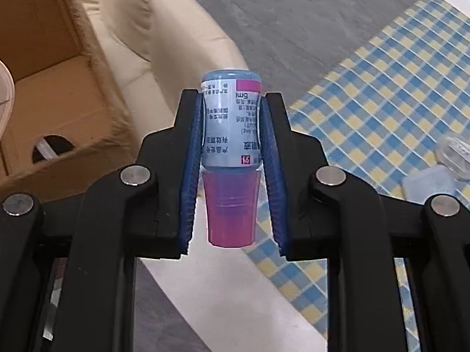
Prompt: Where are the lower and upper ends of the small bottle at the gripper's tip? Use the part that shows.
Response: (x=231, y=246) and (x=231, y=70)

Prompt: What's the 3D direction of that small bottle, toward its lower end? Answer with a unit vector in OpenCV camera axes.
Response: (0.00, 0.97, 0.26)

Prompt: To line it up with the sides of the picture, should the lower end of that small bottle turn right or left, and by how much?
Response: 0°

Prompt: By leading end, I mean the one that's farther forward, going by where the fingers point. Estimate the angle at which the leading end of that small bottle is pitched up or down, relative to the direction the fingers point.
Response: Up by 64°

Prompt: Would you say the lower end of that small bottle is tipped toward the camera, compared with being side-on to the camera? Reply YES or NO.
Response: NO

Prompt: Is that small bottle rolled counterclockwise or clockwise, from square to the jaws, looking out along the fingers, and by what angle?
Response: 0°

